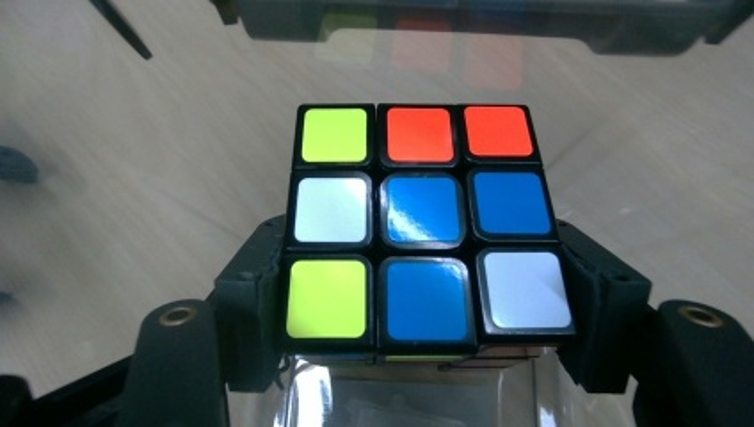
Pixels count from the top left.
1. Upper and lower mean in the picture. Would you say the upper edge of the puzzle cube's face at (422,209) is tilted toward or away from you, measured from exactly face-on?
Away.
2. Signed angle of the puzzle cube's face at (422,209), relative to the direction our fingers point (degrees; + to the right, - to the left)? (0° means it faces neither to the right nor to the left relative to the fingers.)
-1
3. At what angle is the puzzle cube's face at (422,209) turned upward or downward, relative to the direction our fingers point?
Up by 42 degrees.
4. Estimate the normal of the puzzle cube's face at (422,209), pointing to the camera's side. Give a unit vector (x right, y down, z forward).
[0.00, -0.41, -0.91]
